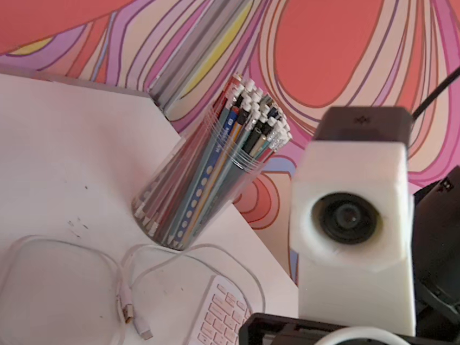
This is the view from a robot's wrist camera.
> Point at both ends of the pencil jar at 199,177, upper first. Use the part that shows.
250,118 and 149,237
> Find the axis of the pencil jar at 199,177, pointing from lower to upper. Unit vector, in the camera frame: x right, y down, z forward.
x=0.65, y=-0.67, z=-0.36
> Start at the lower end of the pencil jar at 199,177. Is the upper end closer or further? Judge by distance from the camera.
Closer.
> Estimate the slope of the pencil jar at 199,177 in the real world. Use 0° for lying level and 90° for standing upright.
89°.
